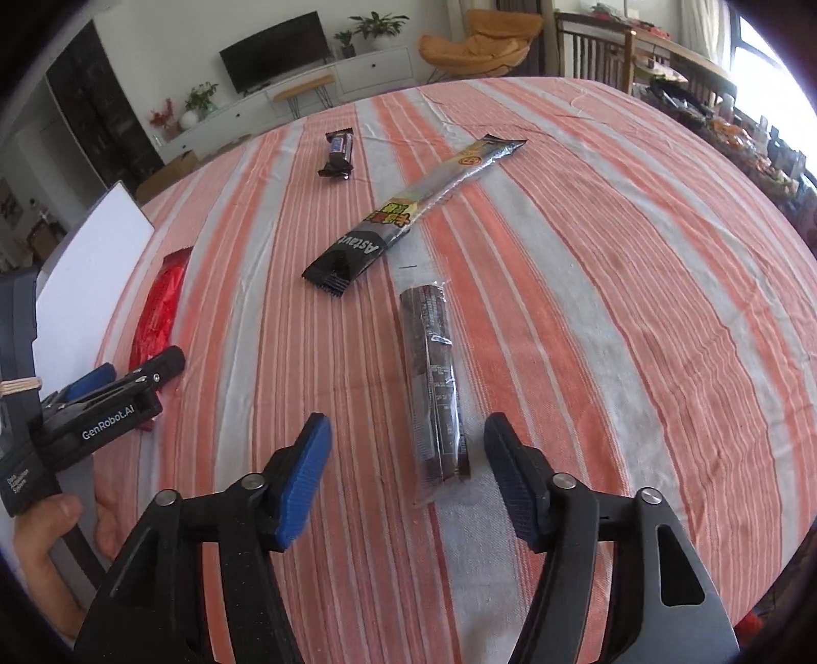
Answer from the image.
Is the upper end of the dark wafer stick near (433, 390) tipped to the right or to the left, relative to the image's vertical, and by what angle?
Left by 7 deg

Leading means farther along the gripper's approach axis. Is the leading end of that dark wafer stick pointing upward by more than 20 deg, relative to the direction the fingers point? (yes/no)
Yes

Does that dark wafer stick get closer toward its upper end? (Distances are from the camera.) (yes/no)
No

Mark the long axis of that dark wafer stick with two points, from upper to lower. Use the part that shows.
(420, 285) and (444, 494)

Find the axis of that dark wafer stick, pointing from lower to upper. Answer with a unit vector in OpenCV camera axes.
(-0.07, -0.80, 0.60)

